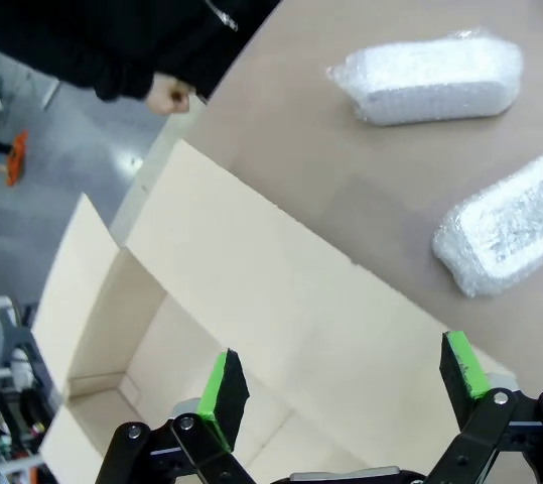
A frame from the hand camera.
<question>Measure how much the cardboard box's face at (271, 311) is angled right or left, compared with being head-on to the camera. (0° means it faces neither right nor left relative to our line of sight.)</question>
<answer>28° left</answer>
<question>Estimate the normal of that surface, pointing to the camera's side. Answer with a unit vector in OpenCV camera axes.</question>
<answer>(-0.46, -0.06, -0.89)</answer>
